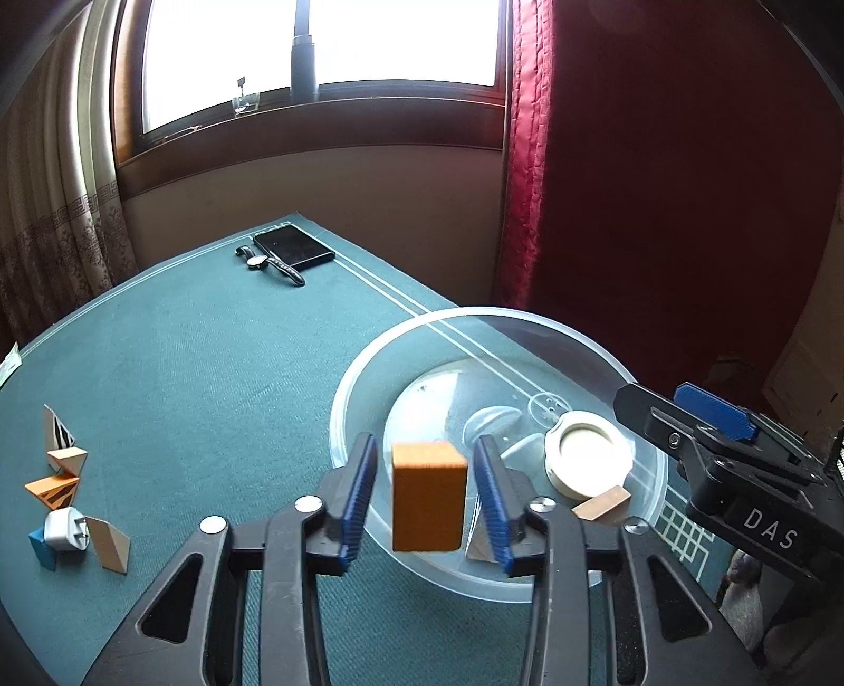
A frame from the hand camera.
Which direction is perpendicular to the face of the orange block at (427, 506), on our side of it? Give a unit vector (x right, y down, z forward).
x=0.07, y=-0.01, z=-1.00

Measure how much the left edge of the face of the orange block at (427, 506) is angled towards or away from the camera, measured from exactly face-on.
towards the camera by 5 deg

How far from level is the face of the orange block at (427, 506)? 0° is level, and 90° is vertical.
49 deg

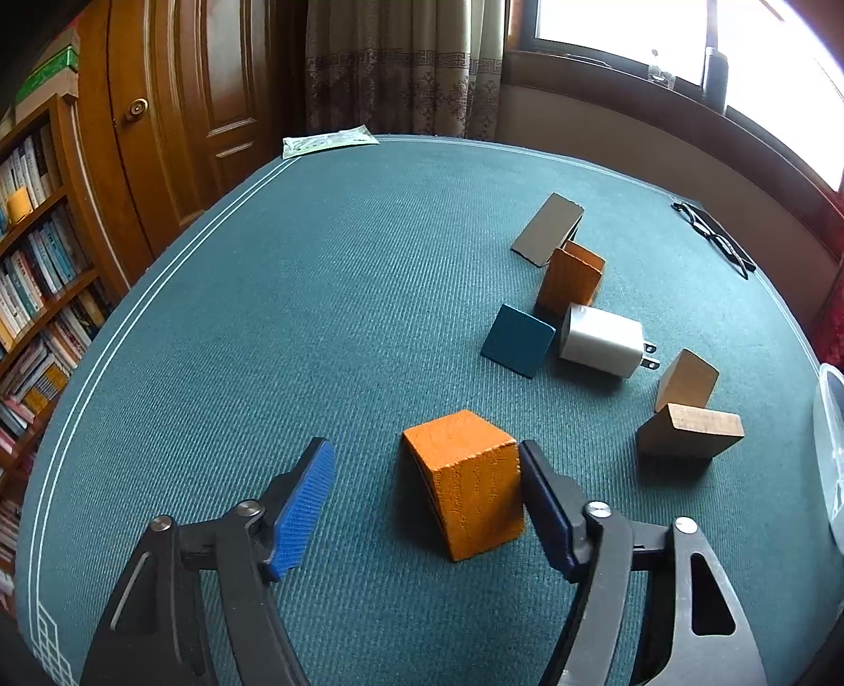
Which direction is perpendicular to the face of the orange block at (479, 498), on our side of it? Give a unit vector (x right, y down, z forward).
x=0.26, y=0.04, z=-0.97

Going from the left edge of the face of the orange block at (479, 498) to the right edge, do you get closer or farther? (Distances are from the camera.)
farther

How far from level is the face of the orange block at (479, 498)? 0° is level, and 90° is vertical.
45 deg

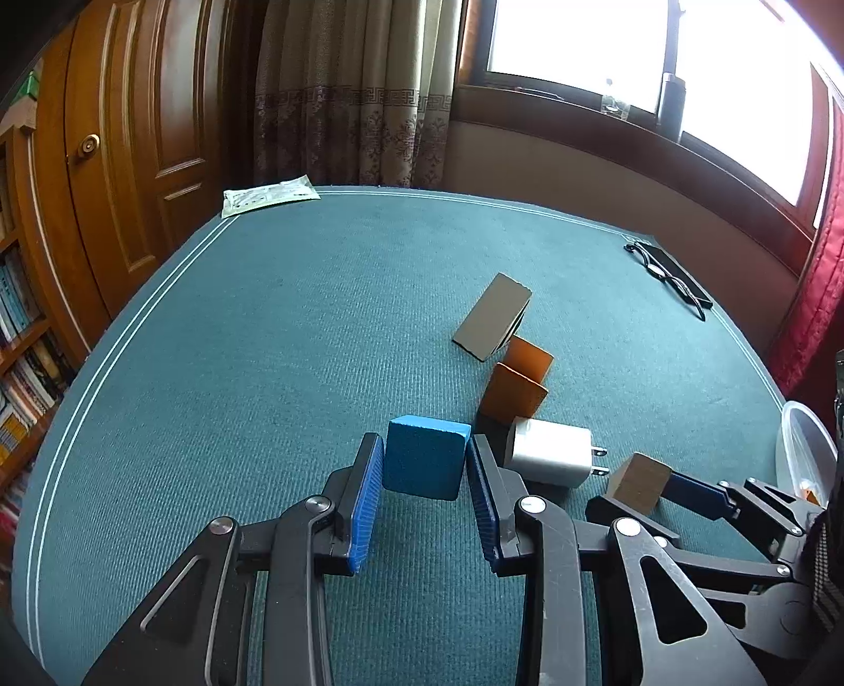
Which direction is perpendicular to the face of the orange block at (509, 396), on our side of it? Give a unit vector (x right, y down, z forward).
x=-0.58, y=0.49, z=-0.65

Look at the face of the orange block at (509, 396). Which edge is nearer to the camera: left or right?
the right edge

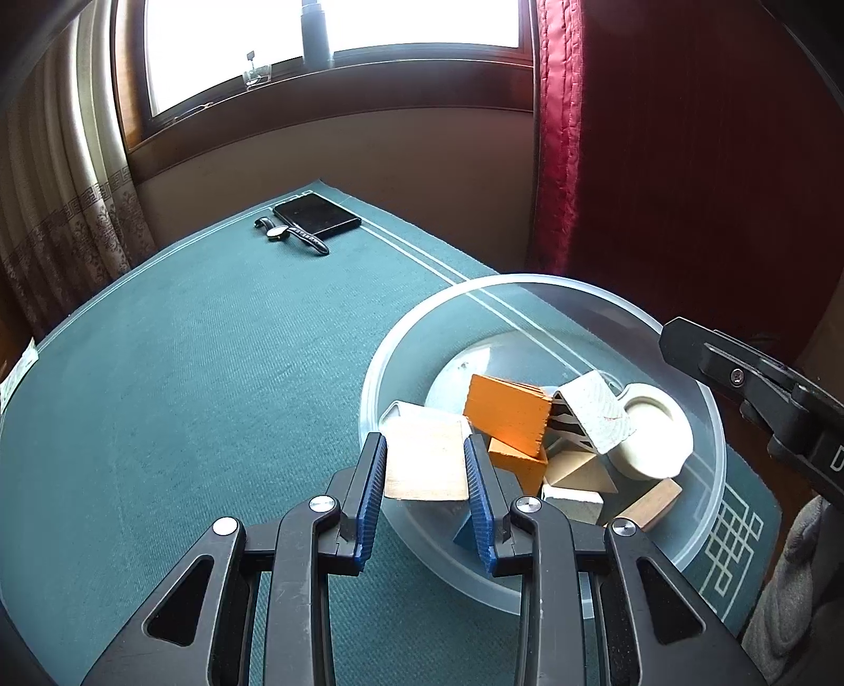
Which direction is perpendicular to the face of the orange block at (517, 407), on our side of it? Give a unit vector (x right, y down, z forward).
x=-0.77, y=-0.22, z=-0.60

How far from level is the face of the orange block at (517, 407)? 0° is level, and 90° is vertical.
53 deg

